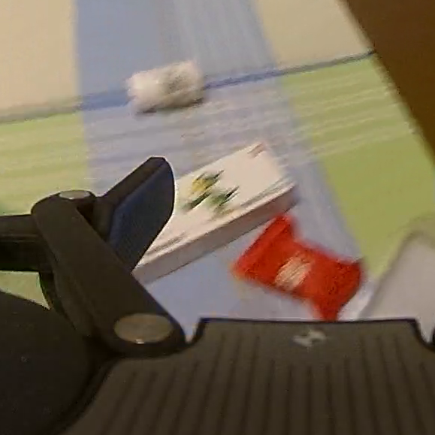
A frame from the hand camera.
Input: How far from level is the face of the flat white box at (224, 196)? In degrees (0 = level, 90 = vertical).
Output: 1°
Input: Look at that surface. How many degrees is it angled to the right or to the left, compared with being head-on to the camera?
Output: right by 3°
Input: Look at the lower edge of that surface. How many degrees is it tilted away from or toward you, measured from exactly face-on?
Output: toward by 28°
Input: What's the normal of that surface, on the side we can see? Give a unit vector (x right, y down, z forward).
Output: x=0.03, y=-0.43, z=-0.90
